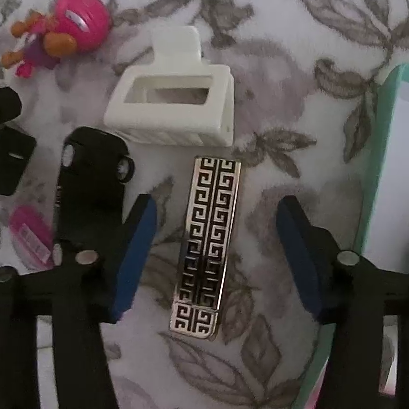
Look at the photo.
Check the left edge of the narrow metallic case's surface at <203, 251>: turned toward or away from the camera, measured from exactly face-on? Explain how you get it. Normal (right, down, forward): (-0.20, -0.03, -0.98)
Result: Away
